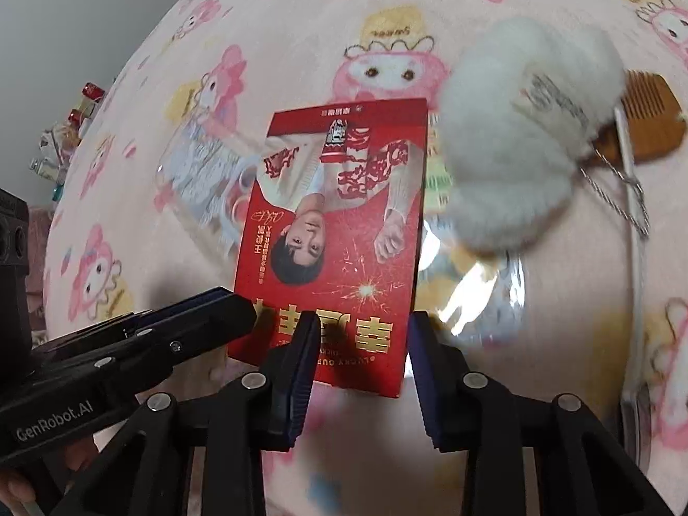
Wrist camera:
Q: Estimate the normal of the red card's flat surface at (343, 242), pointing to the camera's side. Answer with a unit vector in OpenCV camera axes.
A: [-0.40, -0.17, -0.90]
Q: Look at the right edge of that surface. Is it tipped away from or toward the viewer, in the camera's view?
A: toward the viewer
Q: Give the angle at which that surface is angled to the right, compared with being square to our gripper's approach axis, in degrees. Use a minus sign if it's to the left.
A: -23
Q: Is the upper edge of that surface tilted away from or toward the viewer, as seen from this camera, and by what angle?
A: away from the viewer by 13 deg
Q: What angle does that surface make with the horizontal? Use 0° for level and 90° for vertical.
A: 2 deg
